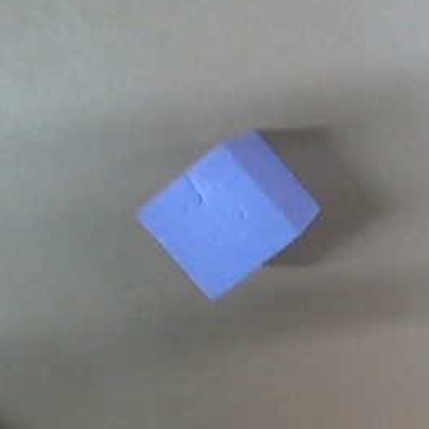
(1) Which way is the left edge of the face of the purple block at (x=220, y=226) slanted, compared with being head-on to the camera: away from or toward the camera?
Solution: away
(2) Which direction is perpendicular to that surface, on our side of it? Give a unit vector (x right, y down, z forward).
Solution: x=-0.32, y=0.28, z=-0.90
